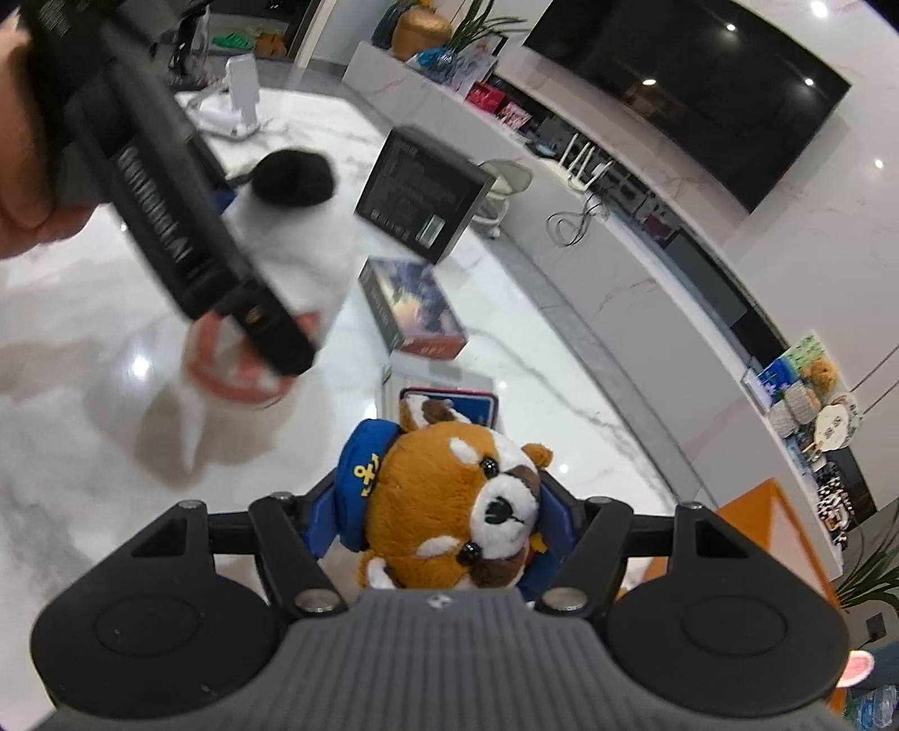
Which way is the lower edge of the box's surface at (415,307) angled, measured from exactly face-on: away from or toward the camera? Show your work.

Normal (right, down, forward): (0.45, -0.61, -0.65)
Result: toward

